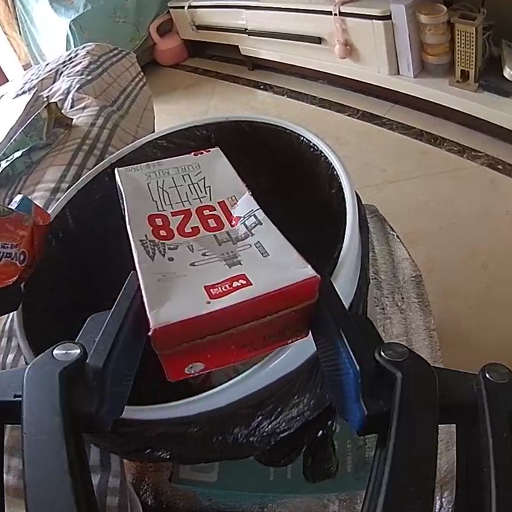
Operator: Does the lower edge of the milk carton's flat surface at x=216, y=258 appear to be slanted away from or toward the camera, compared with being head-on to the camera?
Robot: toward the camera
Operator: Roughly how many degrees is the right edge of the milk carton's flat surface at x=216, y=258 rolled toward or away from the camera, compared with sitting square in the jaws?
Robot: 7° toward the camera
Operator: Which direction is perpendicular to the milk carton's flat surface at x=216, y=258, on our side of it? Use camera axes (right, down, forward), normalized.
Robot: x=-0.07, y=-0.70, z=-0.71
